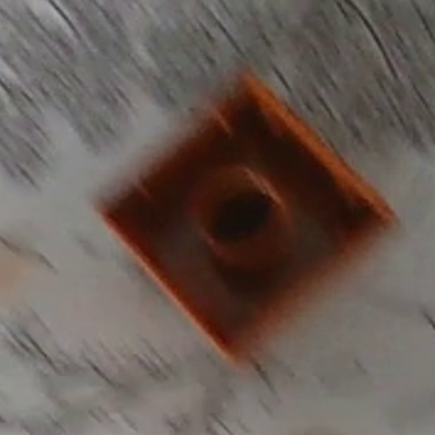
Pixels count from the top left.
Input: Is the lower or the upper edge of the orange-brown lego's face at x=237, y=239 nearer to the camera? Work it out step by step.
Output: Normal (right, down, forward): (-0.03, -0.24, -0.97)
Result: lower
